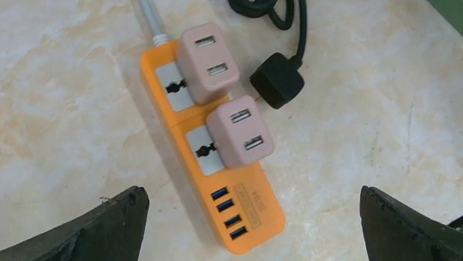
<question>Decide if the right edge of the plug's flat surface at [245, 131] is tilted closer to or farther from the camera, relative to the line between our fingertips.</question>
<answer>Farther from the camera.</answer>
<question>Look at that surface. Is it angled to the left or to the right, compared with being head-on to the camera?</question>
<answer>To the right.</answer>
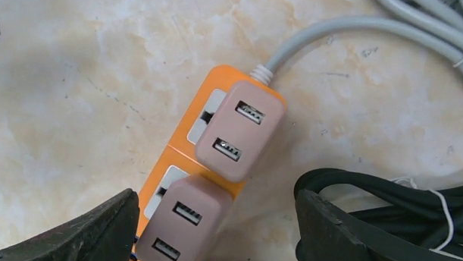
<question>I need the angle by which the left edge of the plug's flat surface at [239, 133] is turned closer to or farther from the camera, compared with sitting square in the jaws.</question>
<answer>6° farther from the camera.</answer>
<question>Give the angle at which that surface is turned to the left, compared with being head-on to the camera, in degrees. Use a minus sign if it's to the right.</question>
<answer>3</answer>
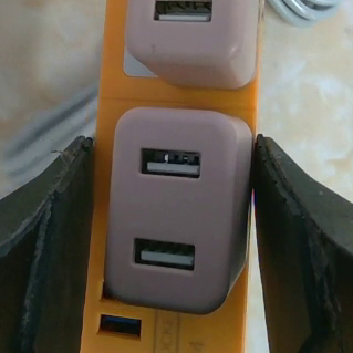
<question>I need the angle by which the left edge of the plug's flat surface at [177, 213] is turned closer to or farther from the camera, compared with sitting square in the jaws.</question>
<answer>10° farther from the camera.</answer>
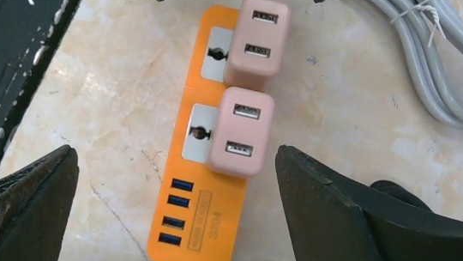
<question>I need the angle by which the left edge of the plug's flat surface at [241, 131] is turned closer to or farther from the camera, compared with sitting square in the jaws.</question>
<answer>3° farther from the camera.</answer>
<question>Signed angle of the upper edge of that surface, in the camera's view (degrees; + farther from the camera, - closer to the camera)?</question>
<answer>8</answer>
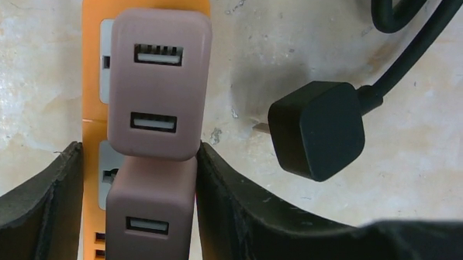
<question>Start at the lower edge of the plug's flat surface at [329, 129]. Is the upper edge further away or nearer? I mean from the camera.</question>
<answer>Nearer.</answer>
